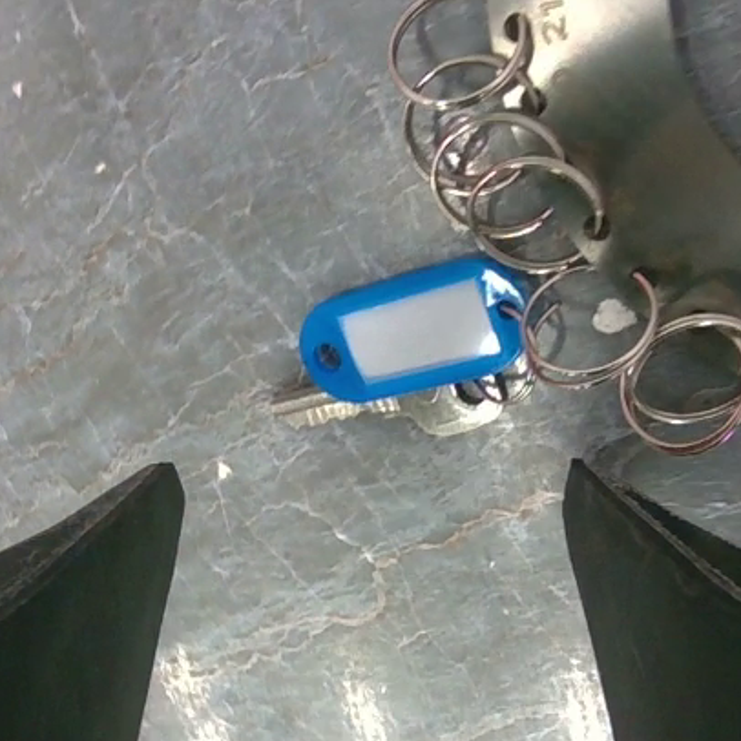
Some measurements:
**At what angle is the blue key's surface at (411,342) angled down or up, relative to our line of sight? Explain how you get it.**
Normal (right, down, forward): x=-0.38, y=0.37, z=-0.85
Result: 21 degrees down

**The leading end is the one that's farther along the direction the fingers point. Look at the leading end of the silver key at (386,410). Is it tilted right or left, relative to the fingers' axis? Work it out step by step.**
Ends: left (270,405); right (502,414)
Axis, right to left (right, down, forward): x=-0.91, y=-0.01, z=0.42
Fingers: x=0.00, y=-0.76, z=0.66
Result: left

